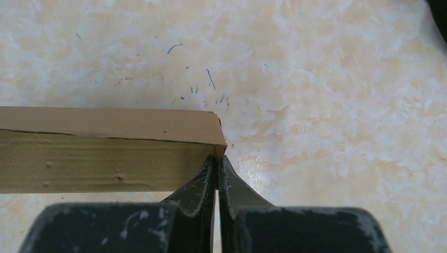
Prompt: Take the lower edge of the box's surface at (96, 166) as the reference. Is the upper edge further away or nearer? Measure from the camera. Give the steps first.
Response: Normal (right, down, forward): (0.08, 0.12, -0.99)
Result: nearer

